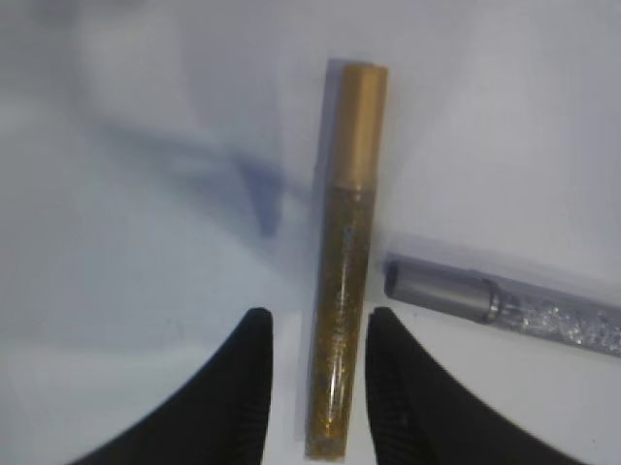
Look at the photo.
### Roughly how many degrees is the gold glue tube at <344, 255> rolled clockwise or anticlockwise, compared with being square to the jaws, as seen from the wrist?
Clockwise by 4°.

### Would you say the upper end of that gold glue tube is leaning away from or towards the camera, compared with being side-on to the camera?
Towards the camera.

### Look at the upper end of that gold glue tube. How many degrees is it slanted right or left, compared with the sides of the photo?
Right by 6°.

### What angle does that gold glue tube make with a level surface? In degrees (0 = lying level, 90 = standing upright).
1°.

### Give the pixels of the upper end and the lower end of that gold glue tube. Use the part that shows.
<363, 64> and <324, 460>

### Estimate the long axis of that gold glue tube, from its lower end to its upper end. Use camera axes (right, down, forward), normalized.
x=0.07, y=-0.93, z=-0.35

